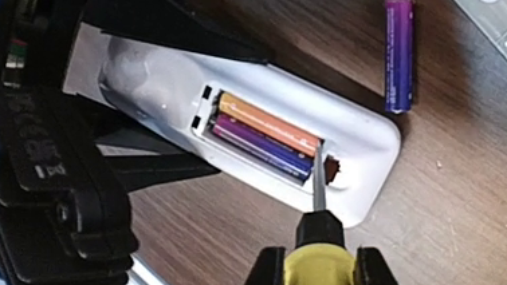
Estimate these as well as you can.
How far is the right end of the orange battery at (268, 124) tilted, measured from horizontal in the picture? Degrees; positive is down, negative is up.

27

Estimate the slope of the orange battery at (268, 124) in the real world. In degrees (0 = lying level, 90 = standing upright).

8°

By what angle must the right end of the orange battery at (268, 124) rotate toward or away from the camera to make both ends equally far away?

Turn it away from the camera by 10°

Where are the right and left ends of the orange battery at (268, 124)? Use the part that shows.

(317, 148) and (219, 98)

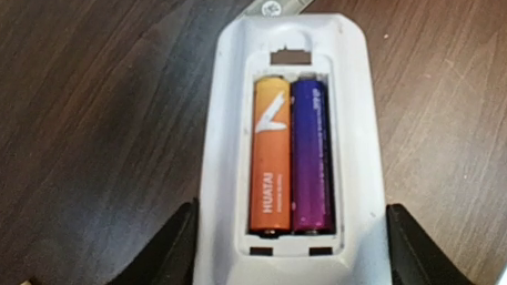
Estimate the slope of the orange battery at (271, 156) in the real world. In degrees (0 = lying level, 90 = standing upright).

24°

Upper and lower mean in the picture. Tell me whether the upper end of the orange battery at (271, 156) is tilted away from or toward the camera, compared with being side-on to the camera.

Away from the camera

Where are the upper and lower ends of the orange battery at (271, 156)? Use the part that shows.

(273, 77) and (269, 234)

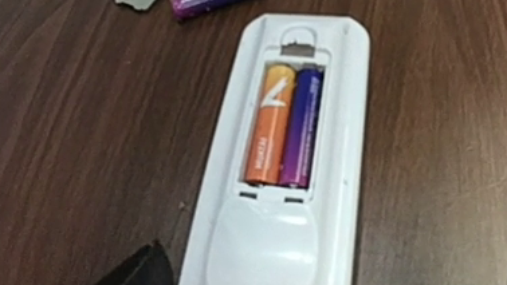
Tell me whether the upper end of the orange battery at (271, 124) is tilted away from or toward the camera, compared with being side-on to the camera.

Away from the camera

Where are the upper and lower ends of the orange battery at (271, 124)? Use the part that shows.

(284, 65) and (259, 184)

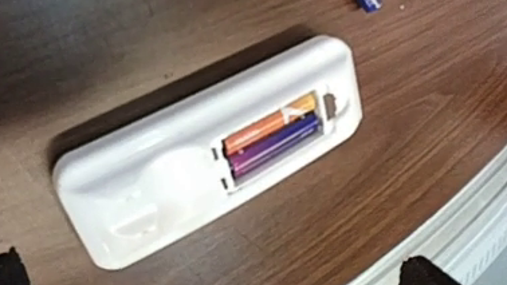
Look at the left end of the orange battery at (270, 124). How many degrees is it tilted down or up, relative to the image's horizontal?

Down by 29°

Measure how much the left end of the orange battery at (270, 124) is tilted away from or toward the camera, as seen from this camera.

Toward the camera by 27°

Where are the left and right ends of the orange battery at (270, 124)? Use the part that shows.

(223, 149) and (316, 98)

